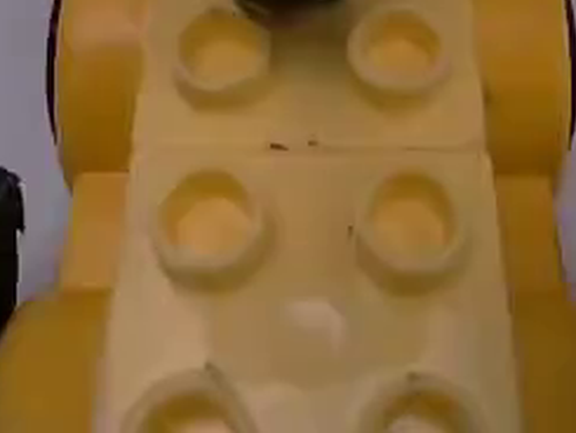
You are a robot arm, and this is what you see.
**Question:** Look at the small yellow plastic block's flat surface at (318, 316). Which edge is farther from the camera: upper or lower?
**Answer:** Upper

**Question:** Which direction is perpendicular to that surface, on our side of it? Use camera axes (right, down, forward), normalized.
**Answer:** [-0.01, -0.37, -0.93]

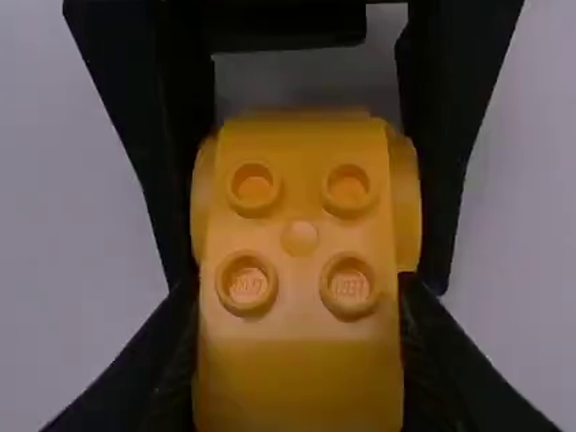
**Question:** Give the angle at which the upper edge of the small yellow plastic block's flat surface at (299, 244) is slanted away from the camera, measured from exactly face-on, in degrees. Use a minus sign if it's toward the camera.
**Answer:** 16

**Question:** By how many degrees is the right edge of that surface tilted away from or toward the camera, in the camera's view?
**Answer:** 3 deg toward

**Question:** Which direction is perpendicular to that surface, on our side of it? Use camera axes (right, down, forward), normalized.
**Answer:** [-0.07, -0.32, -0.94]

